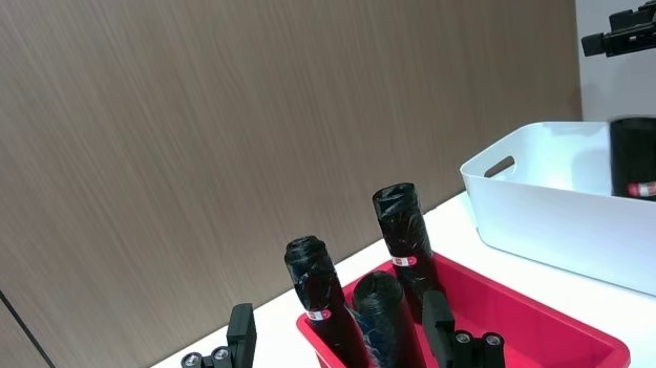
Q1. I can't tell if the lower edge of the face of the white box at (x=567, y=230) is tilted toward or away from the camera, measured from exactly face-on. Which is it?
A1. away

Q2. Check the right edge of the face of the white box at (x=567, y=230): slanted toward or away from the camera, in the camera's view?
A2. toward

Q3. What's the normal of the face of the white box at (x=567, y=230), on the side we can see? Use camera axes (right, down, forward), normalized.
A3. (-0.78, 0.48, -0.41)

